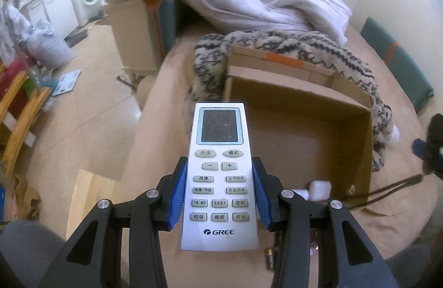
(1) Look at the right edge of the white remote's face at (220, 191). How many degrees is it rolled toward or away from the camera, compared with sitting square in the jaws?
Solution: 0°
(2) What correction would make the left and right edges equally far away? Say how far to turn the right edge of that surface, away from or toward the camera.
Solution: turn it toward the camera by 1°
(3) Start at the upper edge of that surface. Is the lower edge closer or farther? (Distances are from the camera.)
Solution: closer
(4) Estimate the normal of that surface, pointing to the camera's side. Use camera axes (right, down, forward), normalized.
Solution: [0.01, -0.55, -0.84]
